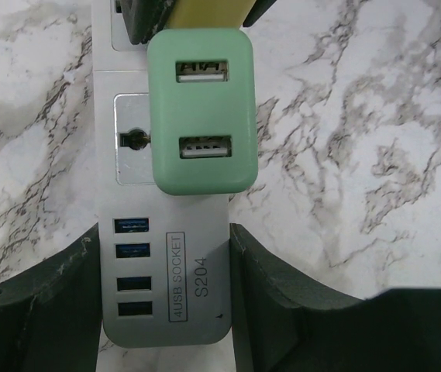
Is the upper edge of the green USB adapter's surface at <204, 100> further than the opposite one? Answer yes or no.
Yes.

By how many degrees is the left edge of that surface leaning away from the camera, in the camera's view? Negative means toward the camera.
-7

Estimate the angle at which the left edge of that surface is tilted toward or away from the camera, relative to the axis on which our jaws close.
Toward by 3 degrees.

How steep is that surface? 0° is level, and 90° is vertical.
11 degrees.

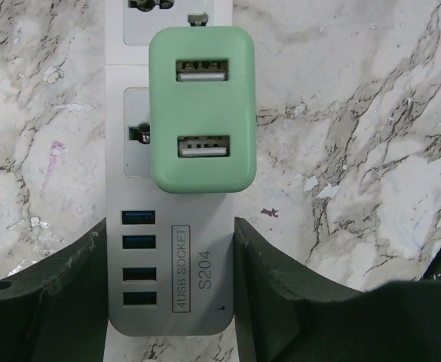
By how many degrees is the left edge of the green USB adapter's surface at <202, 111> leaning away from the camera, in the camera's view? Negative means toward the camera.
-1

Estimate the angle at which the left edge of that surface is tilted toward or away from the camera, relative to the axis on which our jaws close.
Away by 1 degree.

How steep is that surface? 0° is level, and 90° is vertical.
9 degrees.

